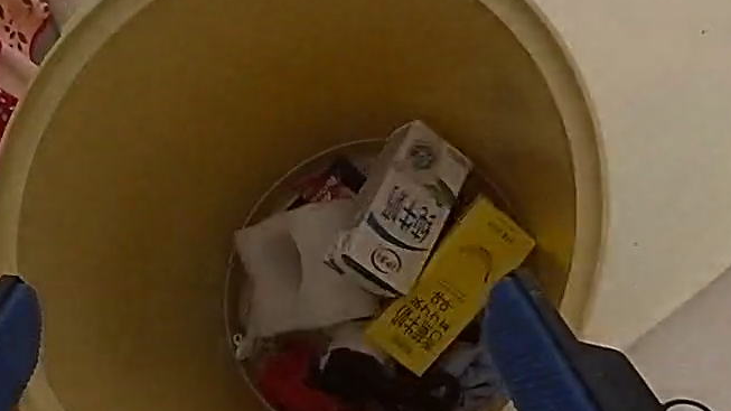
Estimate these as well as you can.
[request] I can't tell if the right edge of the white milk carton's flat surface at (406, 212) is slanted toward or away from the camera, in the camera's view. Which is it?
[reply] away from the camera
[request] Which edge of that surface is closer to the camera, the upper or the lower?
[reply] the lower edge
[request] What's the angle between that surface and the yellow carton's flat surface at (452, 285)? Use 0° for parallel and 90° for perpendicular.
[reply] 34 deg
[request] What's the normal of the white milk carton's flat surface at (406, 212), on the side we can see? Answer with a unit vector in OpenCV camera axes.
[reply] [0.41, -0.24, -0.88]
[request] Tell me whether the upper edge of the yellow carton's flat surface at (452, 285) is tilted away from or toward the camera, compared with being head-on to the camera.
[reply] toward the camera
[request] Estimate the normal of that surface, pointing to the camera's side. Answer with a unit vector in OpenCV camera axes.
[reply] [-0.05, 0.09, -0.99]
